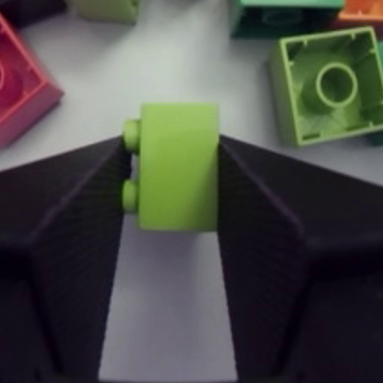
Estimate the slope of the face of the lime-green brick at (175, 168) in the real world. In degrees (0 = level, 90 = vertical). 8°
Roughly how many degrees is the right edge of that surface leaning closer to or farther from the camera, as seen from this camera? 3° farther
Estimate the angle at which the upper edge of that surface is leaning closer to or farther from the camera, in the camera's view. 8° closer
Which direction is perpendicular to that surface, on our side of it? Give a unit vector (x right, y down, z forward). (0.09, 0.19, -0.98)
